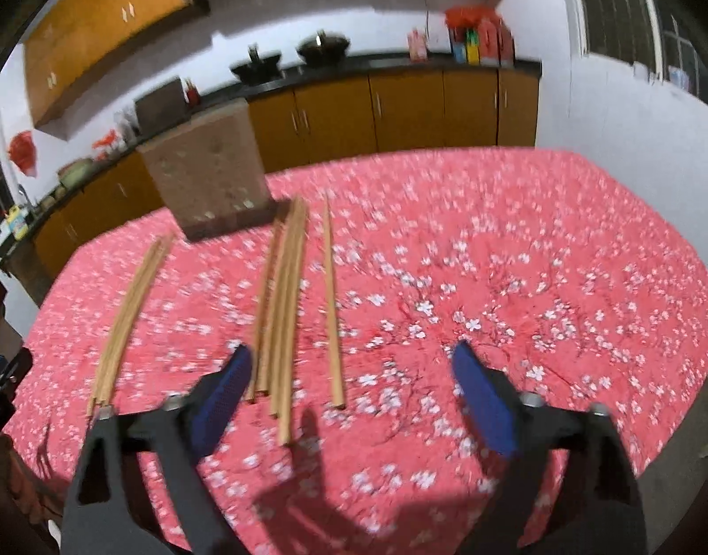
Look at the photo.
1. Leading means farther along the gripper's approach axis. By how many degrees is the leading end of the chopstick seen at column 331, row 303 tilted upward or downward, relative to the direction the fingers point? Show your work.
Ends: upper column 325, row 197; lower column 339, row 408
Axis, lower to upper (right, down, forward): [-0.10, -0.68, 0.72]
Fingers: [0.00, -0.28, 0.96]
Result: Upward by 27°.
